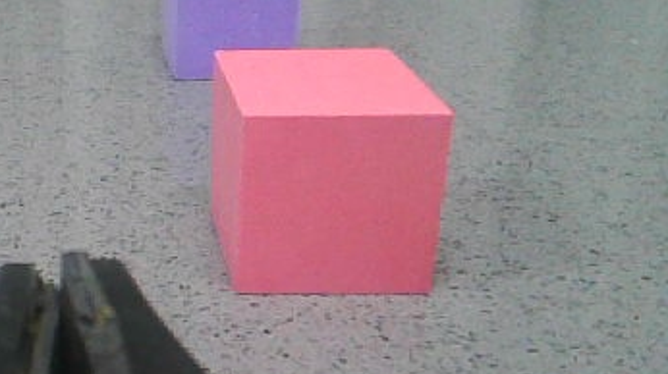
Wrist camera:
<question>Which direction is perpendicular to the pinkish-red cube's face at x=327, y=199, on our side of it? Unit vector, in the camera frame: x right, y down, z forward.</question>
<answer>[0.21, 0.45, -0.87]</answer>
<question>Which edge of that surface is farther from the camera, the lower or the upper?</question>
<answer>the lower edge</answer>
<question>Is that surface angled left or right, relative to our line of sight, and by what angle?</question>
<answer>right by 13°</answer>
